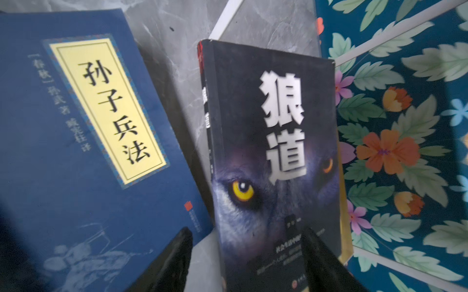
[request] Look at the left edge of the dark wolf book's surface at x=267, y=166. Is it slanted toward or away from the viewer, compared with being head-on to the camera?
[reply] Toward.
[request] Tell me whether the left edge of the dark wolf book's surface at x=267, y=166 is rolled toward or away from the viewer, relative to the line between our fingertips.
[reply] Toward.
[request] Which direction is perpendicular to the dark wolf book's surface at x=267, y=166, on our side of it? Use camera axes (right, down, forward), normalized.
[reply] x=0.46, y=0.01, z=-0.89
